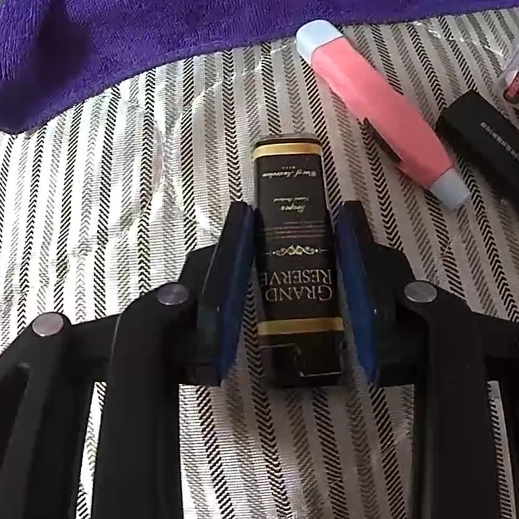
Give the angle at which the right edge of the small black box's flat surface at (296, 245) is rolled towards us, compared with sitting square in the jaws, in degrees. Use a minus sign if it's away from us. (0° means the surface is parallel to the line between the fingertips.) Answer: 0
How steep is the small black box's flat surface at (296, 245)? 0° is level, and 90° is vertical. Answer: 2 degrees
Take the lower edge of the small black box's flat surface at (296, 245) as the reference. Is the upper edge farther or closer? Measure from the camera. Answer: farther
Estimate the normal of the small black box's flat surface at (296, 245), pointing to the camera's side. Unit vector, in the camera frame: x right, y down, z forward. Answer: [-0.06, -0.21, -0.98]
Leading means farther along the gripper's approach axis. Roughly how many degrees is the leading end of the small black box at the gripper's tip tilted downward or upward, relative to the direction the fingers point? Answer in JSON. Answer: {"direction": "up", "degrees": 42}
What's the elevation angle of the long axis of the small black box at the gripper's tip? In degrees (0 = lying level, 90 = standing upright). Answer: 1 degree
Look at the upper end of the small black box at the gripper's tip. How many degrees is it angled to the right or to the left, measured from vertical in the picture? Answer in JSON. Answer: {"direction": "left", "degrees": 5}
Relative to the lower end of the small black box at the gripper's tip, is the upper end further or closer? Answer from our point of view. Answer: further
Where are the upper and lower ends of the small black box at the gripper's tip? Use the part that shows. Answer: (285, 136) and (309, 387)
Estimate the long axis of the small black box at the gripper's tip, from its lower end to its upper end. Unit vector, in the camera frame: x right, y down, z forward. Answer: [-0.06, -0.98, 0.21]
